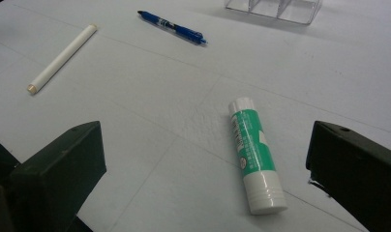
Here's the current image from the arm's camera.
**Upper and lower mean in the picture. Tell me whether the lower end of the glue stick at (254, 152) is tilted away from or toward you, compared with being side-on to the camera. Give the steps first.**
Ends: lower (271, 213); upper (239, 98)
Axis, upper to lower (right, down, forward): x=0.12, y=0.85, z=-0.51
Result: toward

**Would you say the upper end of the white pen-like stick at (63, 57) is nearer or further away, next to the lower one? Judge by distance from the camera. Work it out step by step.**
Ends: upper (94, 25); lower (29, 92)
Axis, lower to upper (right, down, forward): x=0.37, y=-0.80, z=0.47
Result: further away

